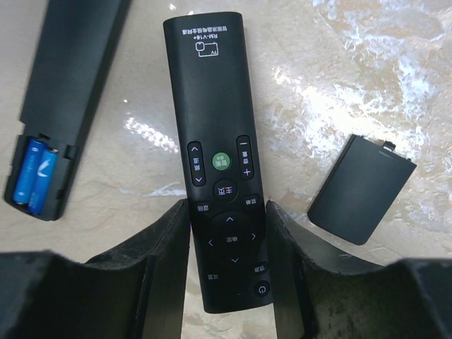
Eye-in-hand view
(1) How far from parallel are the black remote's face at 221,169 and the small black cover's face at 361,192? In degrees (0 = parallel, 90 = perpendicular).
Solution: 12°
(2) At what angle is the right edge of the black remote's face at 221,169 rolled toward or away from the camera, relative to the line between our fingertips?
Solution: Away by 3°
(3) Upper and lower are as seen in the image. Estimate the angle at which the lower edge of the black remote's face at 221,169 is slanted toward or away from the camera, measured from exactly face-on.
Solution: Away by 4°
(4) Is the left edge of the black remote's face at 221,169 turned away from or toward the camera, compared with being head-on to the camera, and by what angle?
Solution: Toward by 1°
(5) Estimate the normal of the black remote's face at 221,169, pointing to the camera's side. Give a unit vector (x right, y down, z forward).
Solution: x=0.03, y=0.06, z=-1.00
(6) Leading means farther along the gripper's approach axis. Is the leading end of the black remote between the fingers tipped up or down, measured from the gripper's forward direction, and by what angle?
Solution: Up by 45°
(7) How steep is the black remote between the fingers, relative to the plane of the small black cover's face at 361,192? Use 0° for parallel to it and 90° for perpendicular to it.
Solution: 5°
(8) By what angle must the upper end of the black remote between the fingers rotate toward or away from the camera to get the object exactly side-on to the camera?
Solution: Turn it away from the camera by 3°
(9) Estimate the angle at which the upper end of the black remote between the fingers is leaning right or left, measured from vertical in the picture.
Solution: Left by 7°
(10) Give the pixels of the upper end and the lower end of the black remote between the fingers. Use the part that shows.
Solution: 203,14 and 240,310
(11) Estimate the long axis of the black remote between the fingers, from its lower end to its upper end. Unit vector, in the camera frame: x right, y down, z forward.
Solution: x=-0.12, y=-0.99, z=-0.06
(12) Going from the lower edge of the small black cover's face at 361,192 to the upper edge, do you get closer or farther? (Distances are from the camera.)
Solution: Closer
